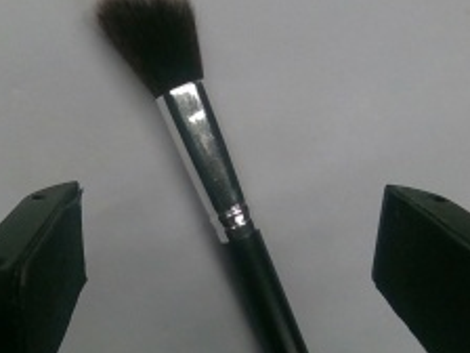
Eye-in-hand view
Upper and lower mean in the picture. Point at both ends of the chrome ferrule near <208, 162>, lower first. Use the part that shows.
<237, 237> and <178, 87>
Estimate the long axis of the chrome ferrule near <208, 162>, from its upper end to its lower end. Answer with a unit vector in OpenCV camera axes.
(0.37, 0.93, 0.06)
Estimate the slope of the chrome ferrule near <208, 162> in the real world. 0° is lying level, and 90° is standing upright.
1 deg
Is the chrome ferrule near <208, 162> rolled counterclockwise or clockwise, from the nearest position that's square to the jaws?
counterclockwise
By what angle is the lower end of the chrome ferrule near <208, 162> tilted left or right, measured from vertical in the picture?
right by 22 deg
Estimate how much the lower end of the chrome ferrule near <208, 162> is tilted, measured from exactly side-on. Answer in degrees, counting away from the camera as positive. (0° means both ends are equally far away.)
1
